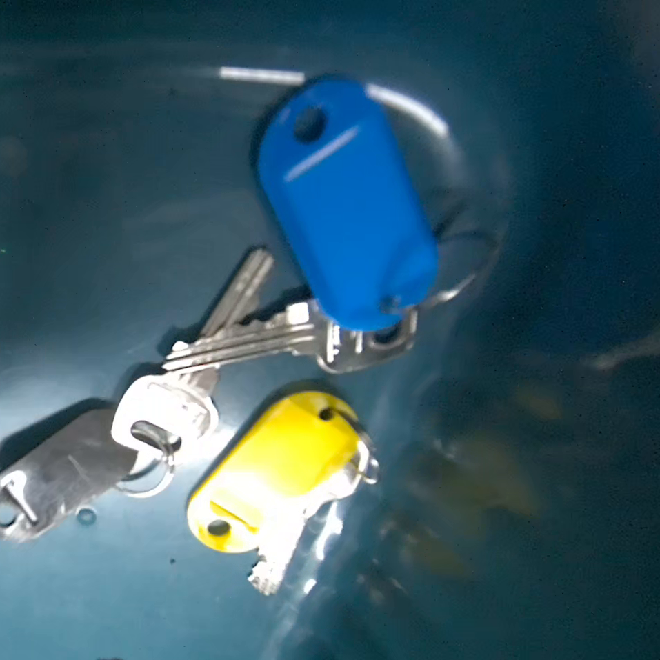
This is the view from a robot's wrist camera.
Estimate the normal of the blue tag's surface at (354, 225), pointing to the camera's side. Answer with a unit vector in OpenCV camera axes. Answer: x=0.28, y=0.32, z=-0.90
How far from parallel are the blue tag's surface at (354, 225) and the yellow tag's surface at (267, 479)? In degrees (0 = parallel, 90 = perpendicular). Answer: 2 degrees.
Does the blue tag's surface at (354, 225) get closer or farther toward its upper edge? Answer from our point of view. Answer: Closer.
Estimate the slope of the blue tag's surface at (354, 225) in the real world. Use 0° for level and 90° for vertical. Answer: 5 degrees.
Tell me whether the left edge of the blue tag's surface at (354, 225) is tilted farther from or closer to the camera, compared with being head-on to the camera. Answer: Closer.
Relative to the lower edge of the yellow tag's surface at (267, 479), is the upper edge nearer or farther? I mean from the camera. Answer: Nearer.
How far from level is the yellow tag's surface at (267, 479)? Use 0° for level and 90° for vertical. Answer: 3 degrees.
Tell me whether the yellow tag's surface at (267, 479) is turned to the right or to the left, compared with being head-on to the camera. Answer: Right.
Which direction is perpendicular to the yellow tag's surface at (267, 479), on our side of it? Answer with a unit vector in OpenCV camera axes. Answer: x=0.32, y=0.31, z=-0.90
